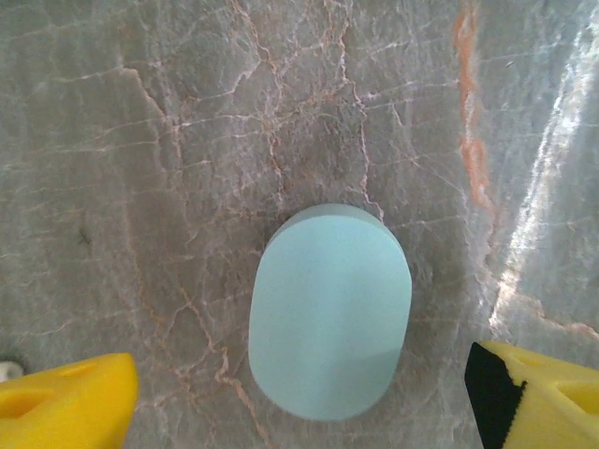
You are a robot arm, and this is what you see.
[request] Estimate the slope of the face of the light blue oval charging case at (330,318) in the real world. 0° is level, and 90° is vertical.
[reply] 1 deg
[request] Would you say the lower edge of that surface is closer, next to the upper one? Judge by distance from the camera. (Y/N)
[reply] N
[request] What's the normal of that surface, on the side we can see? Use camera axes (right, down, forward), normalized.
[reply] [-0.08, 0.23, -0.97]
